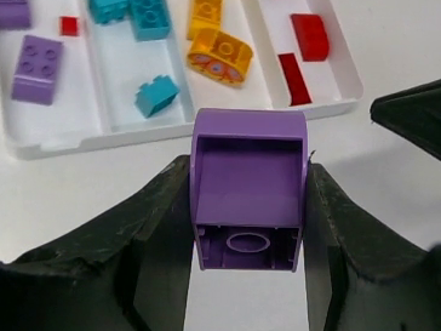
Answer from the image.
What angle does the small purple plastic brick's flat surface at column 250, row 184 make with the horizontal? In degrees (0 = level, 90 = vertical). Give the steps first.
Normal (right, down, forward): [-0.07, -0.20, -0.98]
Up: [0.35, -0.27, -0.90]
Result: 25 degrees.
